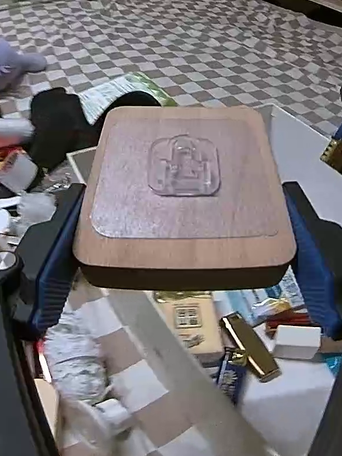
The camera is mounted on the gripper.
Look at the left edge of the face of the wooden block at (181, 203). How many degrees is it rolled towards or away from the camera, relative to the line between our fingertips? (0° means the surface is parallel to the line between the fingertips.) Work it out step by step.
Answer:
Normal (right, down, forward): [-0.01, -0.47, -0.88]
Line between the fingertips: [1.00, 0.01, -0.01]
Result: 0°
